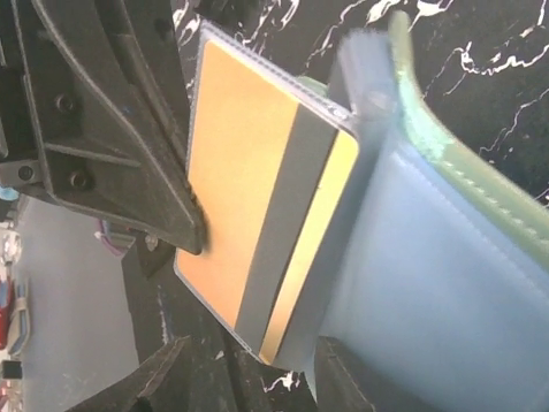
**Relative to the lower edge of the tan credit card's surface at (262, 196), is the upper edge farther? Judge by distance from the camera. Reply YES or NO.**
NO

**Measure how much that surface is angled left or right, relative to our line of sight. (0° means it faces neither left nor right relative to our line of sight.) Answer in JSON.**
{"direction": "left", "degrees": 50}

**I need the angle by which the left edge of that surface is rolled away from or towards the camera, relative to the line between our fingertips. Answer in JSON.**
{"direction": "away", "degrees": 49}

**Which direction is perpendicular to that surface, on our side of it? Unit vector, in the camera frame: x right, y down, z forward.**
[-0.73, 0.23, -0.64]

